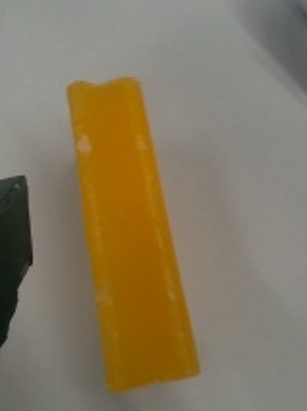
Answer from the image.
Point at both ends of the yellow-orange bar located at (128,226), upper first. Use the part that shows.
(106,77) and (152,385)
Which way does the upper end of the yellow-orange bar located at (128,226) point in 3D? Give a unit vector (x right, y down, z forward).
(-0.16, -0.97, 0.19)
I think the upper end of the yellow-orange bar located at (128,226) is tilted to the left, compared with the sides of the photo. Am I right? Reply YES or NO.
YES
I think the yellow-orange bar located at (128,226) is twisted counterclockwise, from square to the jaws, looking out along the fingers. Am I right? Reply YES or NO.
YES
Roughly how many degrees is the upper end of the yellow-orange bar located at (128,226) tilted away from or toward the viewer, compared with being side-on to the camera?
away by 10 deg
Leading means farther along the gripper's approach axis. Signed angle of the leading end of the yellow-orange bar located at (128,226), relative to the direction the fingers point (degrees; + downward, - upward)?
-57
